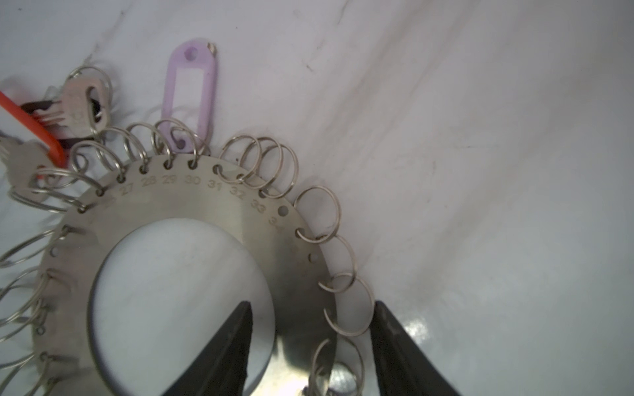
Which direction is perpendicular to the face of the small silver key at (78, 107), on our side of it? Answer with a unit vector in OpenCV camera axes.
(-0.09, 0.06, -0.99)

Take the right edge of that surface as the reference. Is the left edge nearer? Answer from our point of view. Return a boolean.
False

